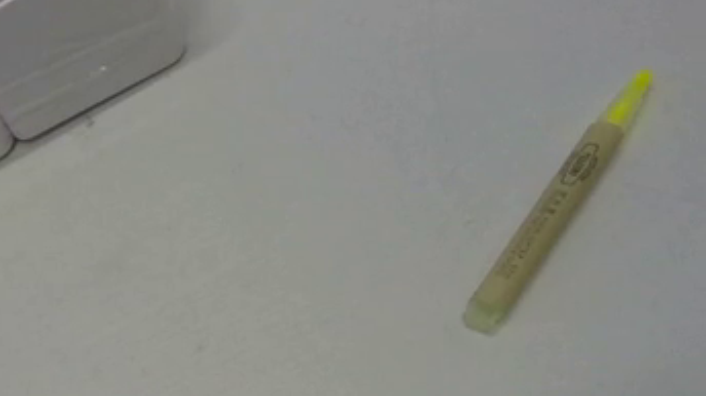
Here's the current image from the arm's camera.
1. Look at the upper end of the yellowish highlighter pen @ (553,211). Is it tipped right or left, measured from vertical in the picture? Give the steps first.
Ends: upper (649,70); lower (474,330)
Result: right
